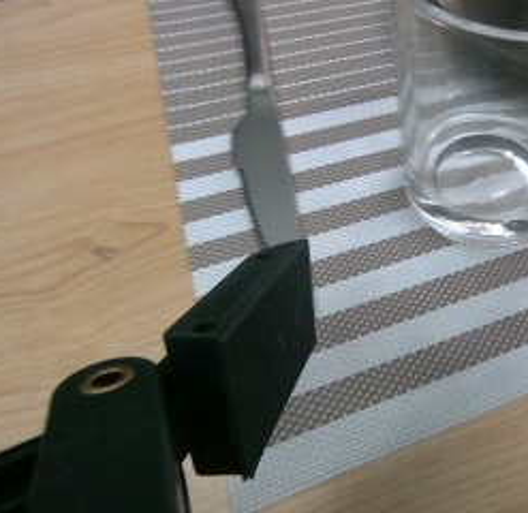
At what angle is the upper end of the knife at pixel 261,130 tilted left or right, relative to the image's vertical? left by 5°
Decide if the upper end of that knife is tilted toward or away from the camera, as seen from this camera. away from the camera
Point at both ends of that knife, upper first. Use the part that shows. 251,0 and 271,245
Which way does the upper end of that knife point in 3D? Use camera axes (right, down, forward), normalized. (-0.06, -0.82, 0.56)
